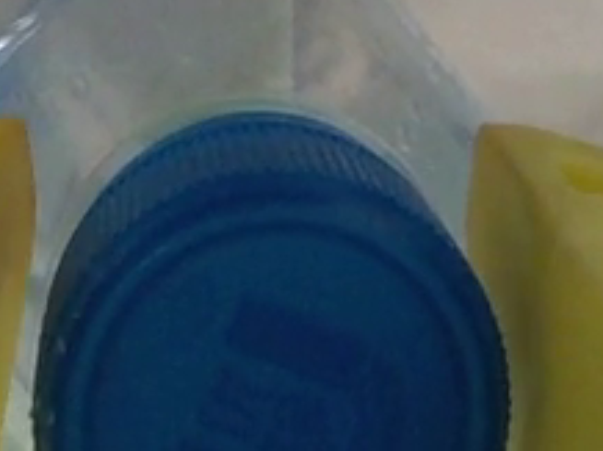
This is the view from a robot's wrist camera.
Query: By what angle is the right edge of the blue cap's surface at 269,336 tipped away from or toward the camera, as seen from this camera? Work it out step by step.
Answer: Normal (right, down, forward): [0.15, 0.28, -0.95]
Result: away from the camera by 7°
